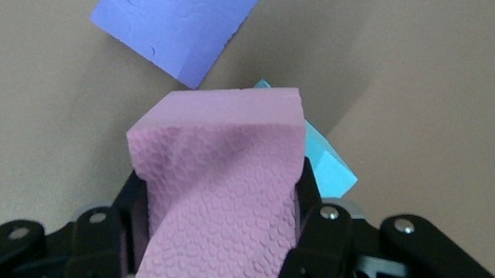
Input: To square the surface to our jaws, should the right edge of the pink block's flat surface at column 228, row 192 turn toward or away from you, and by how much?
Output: Turn it 2° away from me
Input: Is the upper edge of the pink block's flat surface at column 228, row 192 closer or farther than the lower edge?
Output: Closer
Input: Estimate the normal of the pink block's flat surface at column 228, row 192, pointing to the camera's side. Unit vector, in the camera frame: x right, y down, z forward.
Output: x=-0.04, y=0.21, z=-0.98
